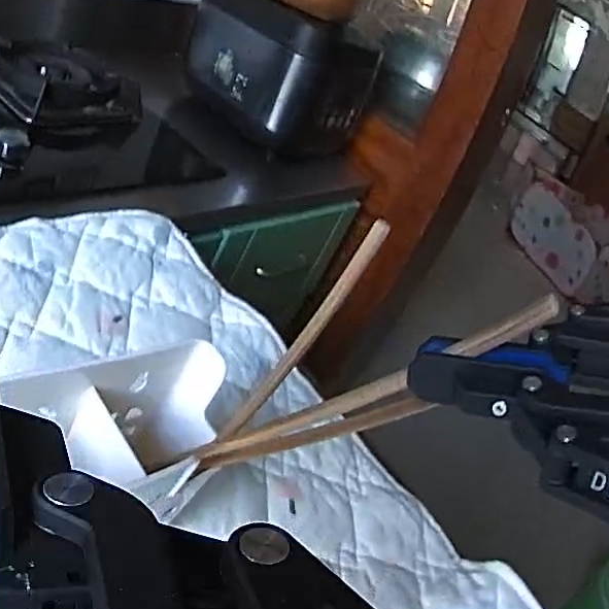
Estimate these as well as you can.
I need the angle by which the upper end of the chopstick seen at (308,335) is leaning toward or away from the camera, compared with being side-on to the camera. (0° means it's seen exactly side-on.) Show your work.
Ends: upper (387,222); lower (220,441)
Axis, lower to upper (right, down, forward): x=0.54, y=-0.72, z=-0.44
Result: 29° toward

